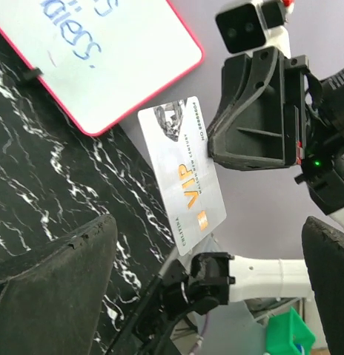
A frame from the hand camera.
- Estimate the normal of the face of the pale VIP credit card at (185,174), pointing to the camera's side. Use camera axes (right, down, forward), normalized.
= x=0.73, y=-0.04, z=-0.68
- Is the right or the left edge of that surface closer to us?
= the left edge
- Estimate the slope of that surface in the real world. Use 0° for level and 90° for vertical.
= 27°
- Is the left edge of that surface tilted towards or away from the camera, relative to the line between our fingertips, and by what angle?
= towards the camera by 54°
